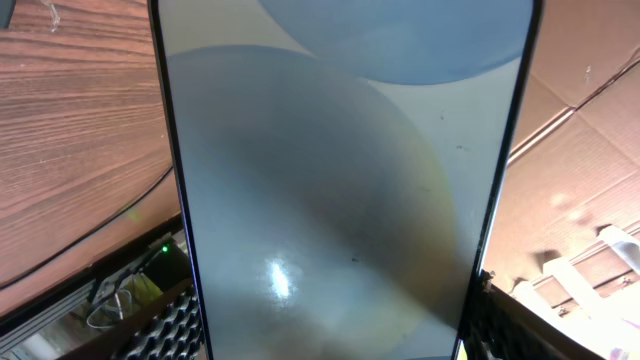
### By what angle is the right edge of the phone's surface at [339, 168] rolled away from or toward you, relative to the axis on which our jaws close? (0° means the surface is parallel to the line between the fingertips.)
toward by 2°

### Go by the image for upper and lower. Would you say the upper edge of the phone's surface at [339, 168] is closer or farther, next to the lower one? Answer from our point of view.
closer

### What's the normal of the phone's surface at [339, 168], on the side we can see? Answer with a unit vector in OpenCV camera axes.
[-0.03, 0.37, -0.93]

